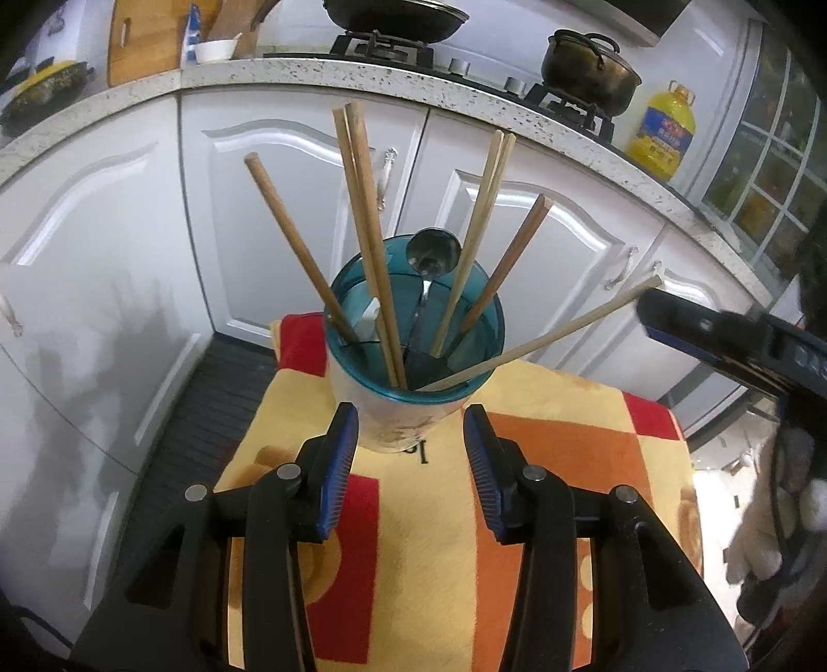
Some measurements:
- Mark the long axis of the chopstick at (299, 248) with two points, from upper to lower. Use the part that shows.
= (249, 153) and (354, 342)
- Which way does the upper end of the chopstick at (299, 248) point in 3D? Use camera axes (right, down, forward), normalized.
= x=-0.09, y=-0.44, z=-0.89
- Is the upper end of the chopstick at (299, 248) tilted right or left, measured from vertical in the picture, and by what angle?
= left by 29 deg
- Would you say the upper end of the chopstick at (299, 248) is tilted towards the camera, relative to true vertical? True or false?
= true
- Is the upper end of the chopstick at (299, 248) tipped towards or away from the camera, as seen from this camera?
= towards the camera
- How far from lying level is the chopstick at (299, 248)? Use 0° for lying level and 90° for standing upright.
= 65 deg
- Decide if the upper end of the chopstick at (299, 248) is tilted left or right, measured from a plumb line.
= left
